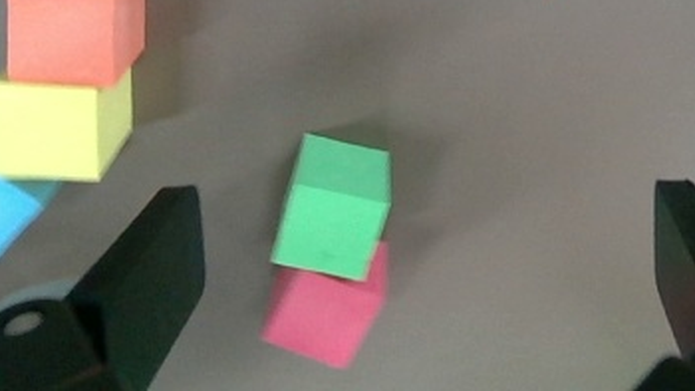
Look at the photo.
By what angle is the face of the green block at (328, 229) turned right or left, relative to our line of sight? 6° left.
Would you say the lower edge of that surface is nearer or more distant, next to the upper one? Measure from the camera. More distant.
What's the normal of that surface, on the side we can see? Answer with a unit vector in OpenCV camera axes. x=-0.07, y=0.54, z=-0.84
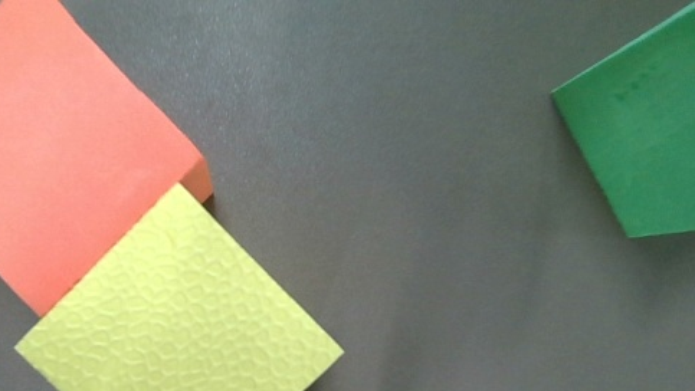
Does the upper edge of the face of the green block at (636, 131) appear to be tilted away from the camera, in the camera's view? No.
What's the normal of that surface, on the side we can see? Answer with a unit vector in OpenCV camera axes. x=-0.81, y=0.47, z=-0.34
